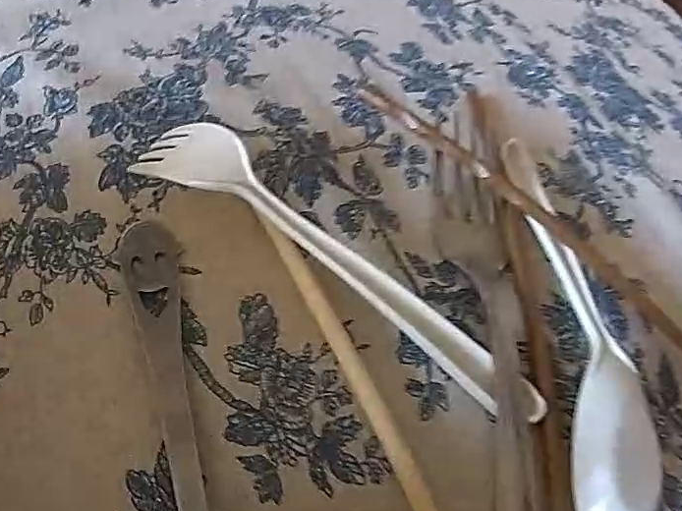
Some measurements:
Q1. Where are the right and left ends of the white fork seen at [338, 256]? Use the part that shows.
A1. [505, 401] and [161, 124]

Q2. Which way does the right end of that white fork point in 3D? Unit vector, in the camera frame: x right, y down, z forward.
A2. (0.78, 0.63, -0.07)

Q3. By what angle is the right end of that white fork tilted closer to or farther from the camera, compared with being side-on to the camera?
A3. closer to the camera by 4°

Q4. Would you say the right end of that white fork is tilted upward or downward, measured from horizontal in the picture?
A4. downward

